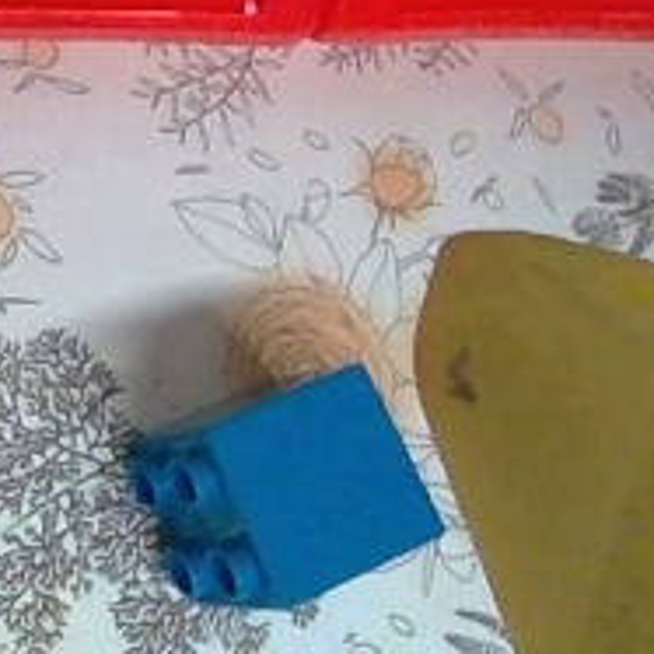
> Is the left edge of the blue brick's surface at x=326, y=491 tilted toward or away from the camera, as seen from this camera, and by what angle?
Toward the camera by 33 degrees
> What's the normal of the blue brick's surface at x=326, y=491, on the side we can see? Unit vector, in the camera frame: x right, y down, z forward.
[0.54, -0.17, -0.82]
